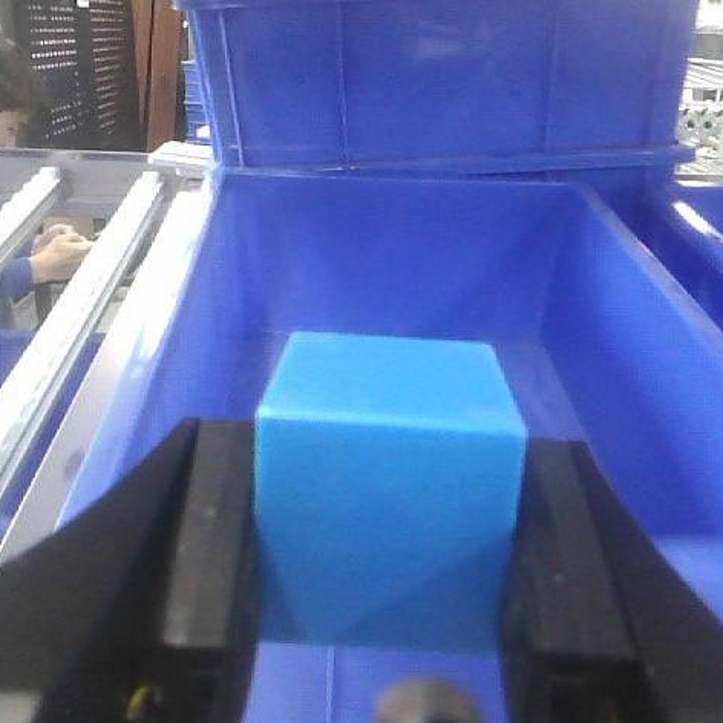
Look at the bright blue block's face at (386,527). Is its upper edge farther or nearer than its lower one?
nearer
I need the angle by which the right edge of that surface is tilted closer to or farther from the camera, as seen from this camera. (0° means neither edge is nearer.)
2 degrees farther
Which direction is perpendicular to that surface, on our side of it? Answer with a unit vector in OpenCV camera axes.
[0.00, 0.45, -0.89]
